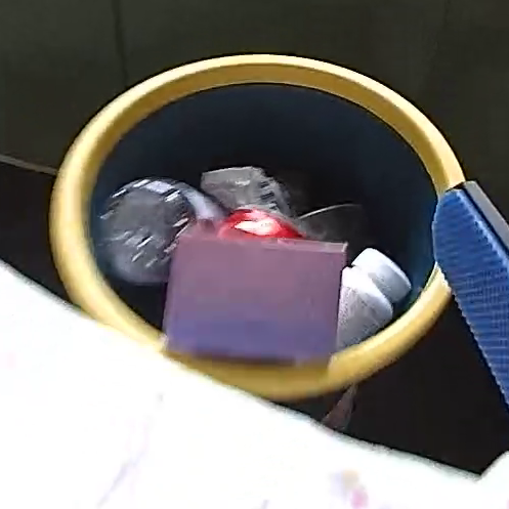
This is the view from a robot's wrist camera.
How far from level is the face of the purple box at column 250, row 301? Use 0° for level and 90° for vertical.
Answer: 25°
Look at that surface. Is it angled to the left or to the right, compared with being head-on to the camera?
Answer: to the right
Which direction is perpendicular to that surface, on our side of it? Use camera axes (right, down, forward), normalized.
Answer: [0.19, -0.13, -0.97]
